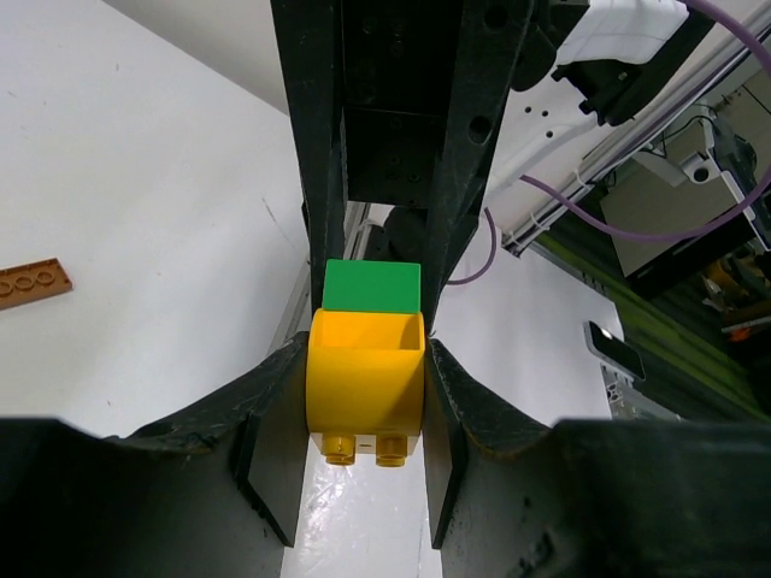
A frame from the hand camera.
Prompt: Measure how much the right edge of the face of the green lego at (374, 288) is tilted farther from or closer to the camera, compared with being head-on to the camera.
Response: 2° farther from the camera

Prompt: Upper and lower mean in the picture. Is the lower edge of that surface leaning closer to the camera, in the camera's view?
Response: yes

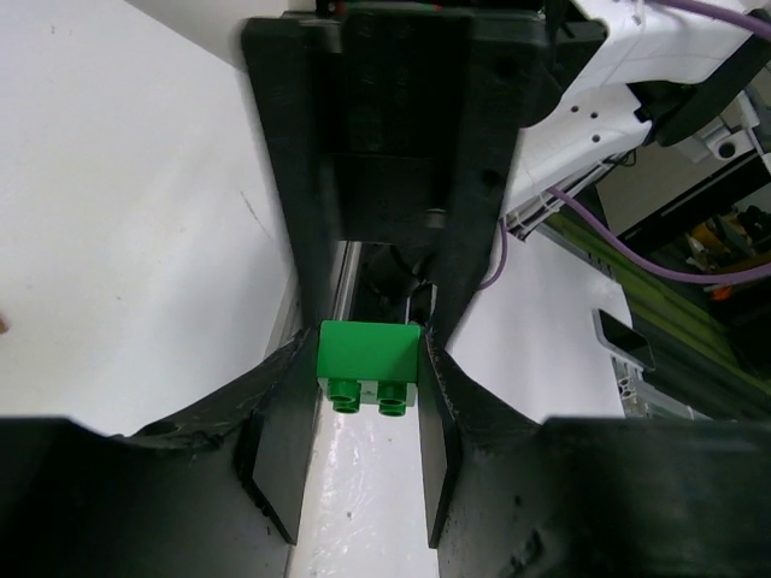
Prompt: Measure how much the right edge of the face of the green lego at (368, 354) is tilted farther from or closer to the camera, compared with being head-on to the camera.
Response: 4° closer to the camera

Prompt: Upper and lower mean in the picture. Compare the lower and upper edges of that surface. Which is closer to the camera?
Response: the lower edge

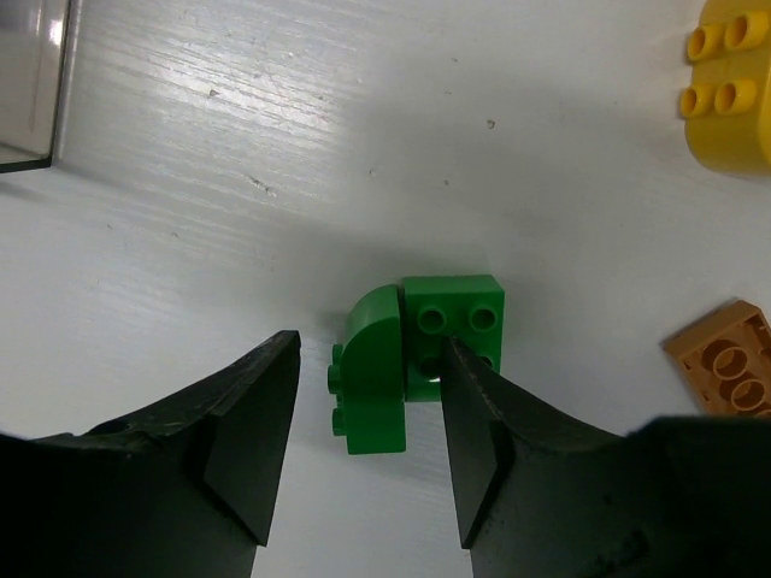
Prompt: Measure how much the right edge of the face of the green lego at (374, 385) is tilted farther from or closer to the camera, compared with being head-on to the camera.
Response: 1° farther from the camera

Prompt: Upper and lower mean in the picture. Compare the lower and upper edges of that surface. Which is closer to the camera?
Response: the upper edge

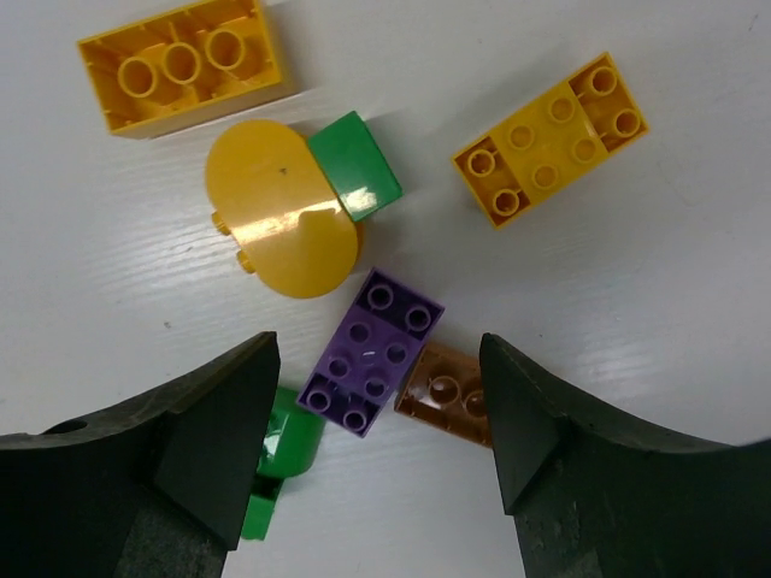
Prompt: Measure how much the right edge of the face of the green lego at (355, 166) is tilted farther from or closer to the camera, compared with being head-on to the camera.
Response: 8° closer to the camera

